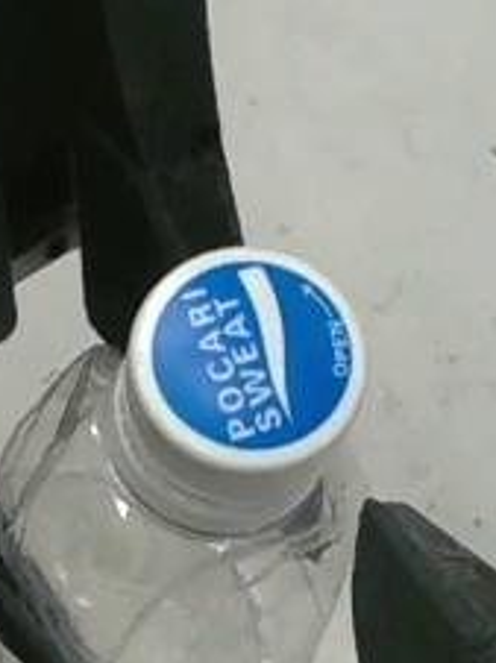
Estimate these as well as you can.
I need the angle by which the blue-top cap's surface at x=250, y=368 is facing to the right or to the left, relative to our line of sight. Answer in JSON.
{"direction": "right", "degrees": 11}
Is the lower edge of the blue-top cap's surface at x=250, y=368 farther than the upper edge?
No
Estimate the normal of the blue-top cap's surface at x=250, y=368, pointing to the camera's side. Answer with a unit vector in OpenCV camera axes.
x=0.18, y=-0.33, z=-0.93
